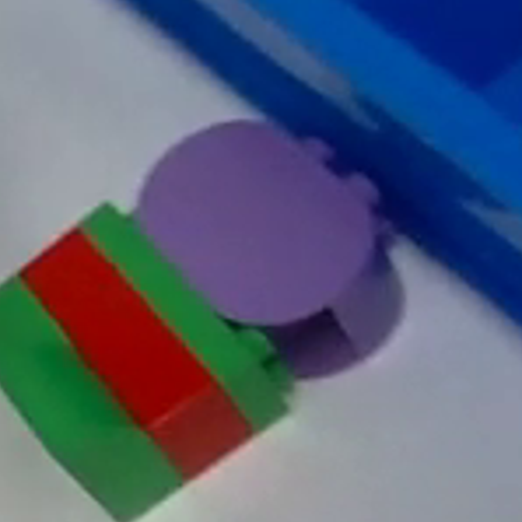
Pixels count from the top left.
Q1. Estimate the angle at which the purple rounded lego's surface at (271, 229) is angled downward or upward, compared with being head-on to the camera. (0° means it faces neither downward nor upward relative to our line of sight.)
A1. 32° up

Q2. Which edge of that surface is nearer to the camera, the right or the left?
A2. right

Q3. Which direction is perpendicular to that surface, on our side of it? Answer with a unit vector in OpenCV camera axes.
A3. (-0.26, -0.50, -0.82)

